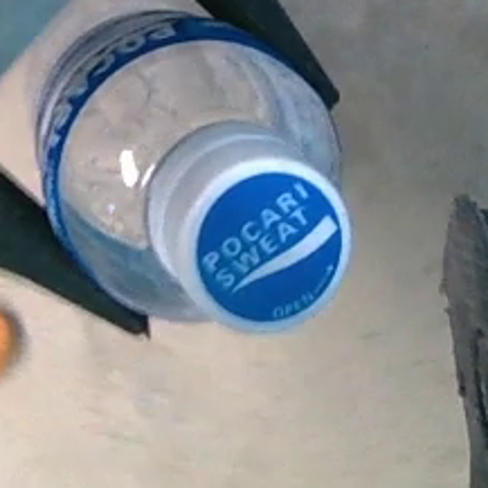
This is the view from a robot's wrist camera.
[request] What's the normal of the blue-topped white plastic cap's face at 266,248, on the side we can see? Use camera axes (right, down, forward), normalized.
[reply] (0.27, 0.31, -0.91)
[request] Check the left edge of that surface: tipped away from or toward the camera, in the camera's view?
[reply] Toward
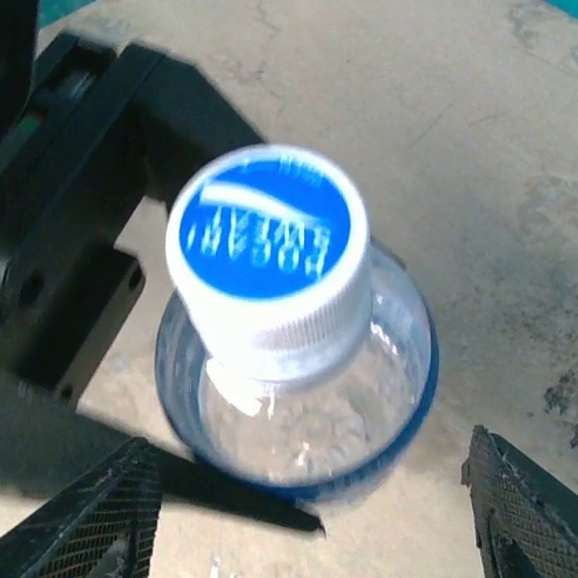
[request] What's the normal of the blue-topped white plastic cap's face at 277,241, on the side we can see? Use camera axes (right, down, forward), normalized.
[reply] (0.00, -0.41, -0.91)
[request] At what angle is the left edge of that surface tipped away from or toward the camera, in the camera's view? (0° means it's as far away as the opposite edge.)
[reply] Away by 1 degree
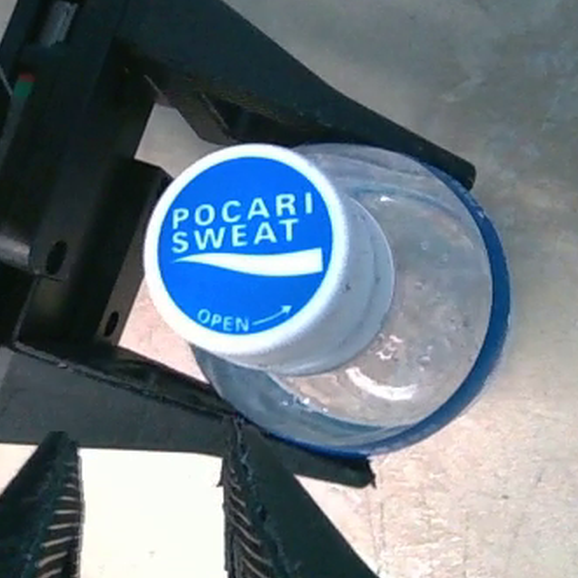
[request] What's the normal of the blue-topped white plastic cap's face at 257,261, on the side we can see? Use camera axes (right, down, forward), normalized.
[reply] (-0.18, -0.11, -0.98)
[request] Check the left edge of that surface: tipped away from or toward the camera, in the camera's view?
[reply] Away
